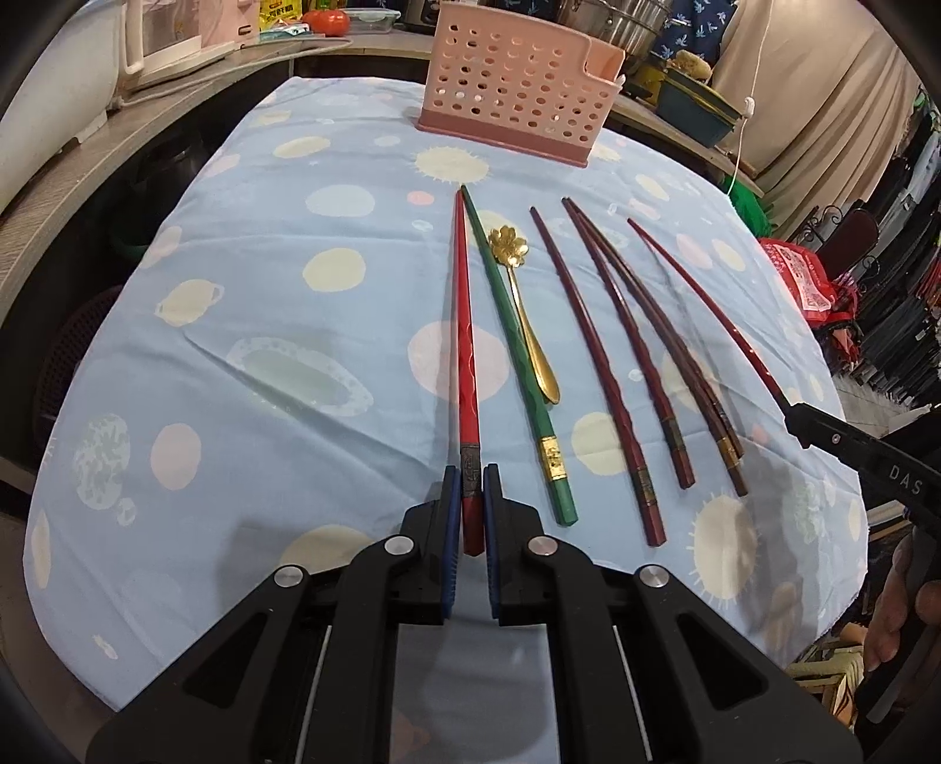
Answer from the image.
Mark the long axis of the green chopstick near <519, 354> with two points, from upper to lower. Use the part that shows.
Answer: <461, 186> and <568, 526>
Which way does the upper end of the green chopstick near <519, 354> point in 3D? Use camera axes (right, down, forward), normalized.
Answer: (-0.20, -0.87, 0.46)
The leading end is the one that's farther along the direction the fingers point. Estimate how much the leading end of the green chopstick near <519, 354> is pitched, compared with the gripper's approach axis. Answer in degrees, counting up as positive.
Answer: 47
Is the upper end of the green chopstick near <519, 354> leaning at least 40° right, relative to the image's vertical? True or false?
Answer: false
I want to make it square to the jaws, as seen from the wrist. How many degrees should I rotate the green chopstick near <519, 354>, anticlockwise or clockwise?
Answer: turn it 15° clockwise
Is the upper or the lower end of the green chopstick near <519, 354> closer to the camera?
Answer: the lower end
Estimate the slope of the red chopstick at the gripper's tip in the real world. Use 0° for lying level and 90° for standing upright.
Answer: 8°
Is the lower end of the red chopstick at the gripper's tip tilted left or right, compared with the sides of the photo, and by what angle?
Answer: 3° right
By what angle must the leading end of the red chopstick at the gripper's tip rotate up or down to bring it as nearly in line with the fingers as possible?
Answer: turn it 38° down
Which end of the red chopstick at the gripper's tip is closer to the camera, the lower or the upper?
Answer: the lower end
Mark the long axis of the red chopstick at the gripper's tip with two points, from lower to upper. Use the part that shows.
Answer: <475, 555> and <457, 189>
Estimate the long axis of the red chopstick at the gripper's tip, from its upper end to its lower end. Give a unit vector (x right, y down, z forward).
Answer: (0.05, 0.80, -0.60)
